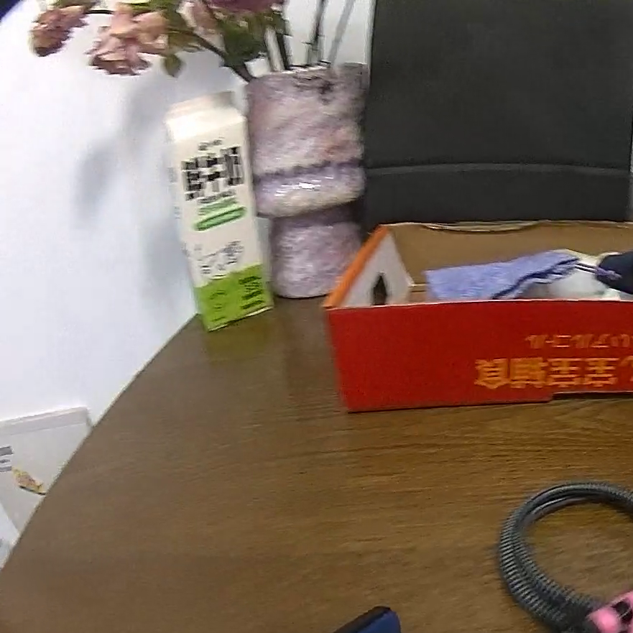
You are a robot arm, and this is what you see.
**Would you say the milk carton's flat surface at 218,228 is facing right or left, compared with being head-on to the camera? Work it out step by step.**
Normal (right, down, forward): [0.37, 0.24, -0.90]
Result: Right.

